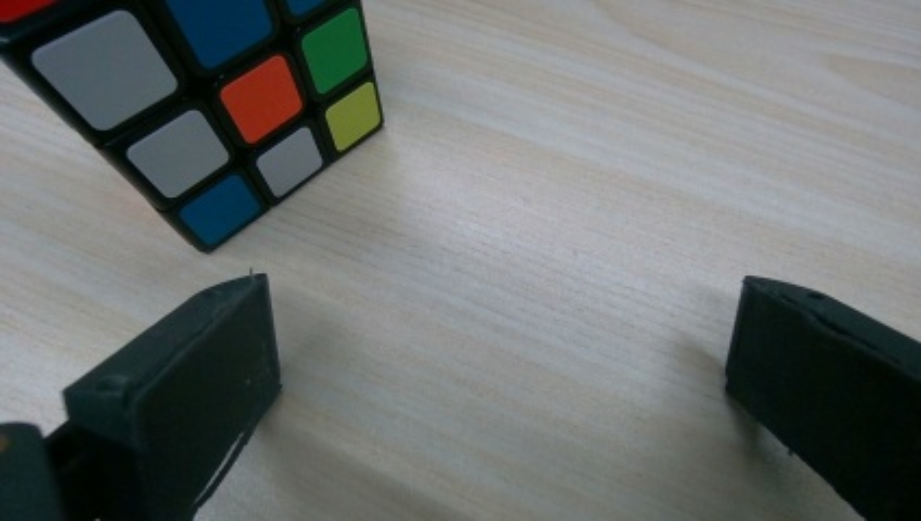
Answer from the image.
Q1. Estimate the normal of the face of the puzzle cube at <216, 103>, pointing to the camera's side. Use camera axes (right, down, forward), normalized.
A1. [0.74, 0.59, -0.33]

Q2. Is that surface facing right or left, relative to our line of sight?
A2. right

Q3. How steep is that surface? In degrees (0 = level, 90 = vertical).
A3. 89 degrees

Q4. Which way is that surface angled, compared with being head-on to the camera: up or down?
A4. down

